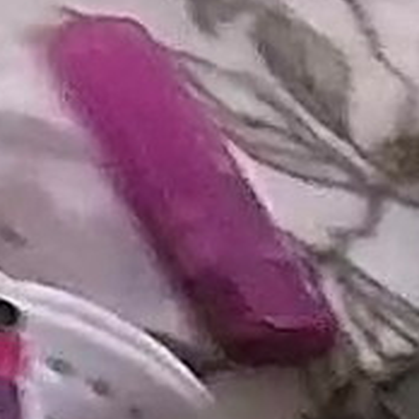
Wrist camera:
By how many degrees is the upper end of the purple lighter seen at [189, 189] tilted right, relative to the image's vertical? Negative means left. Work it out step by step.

Ends: upper [75, 14]; lower [293, 372]
Result: -31

